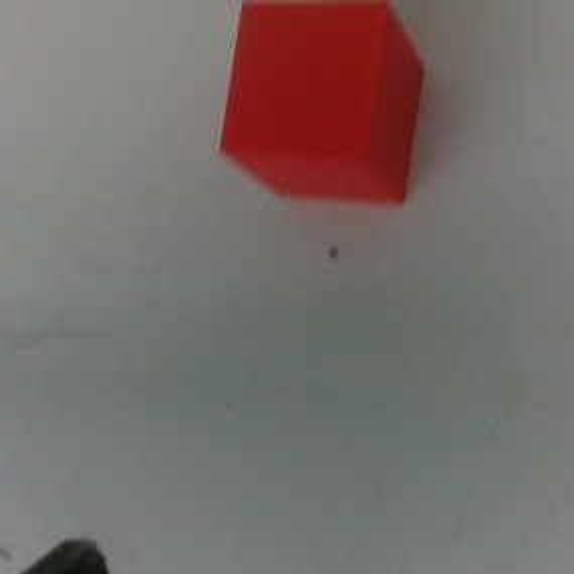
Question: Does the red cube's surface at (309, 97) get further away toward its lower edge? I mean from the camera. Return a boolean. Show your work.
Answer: Normal (right, down, forward): x=-0.35, y=-0.18, z=-0.92
Result: False

